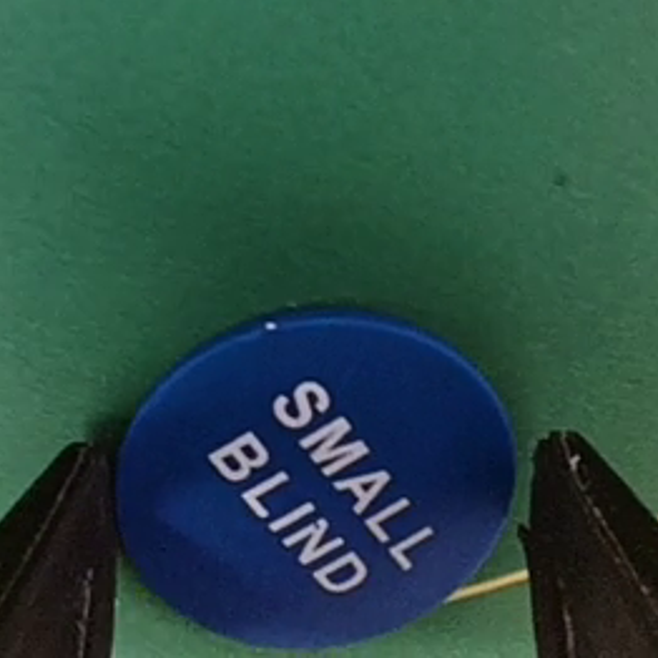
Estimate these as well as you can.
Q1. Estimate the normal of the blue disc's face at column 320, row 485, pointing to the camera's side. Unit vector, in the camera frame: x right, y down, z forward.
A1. (0.11, 0.36, -0.93)

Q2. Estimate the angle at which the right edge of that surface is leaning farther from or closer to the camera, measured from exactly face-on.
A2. farther from the camera by 7°

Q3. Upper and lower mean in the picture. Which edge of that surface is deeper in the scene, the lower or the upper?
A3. the lower edge

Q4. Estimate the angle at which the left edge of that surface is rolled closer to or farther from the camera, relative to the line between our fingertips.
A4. closer to the camera by 5°

